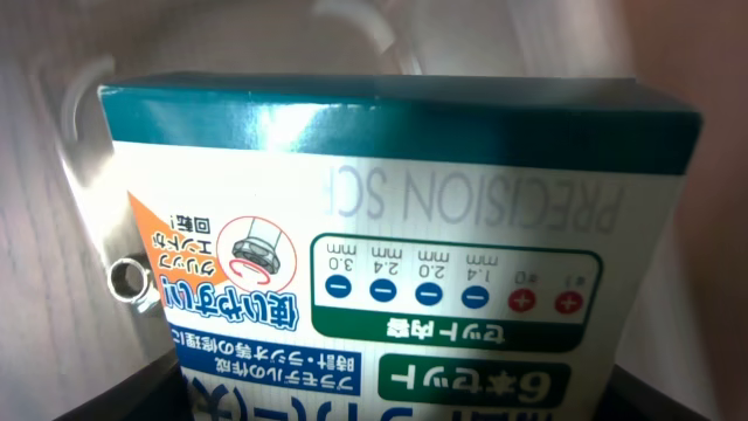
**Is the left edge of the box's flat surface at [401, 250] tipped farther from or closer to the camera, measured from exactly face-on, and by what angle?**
3° farther

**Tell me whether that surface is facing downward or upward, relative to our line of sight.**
Down

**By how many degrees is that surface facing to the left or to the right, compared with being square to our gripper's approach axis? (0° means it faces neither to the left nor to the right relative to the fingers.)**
6° left

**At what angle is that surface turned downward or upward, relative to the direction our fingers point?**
3° up

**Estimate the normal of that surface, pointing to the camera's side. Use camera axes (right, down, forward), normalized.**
(-0.11, 0.37, -0.92)

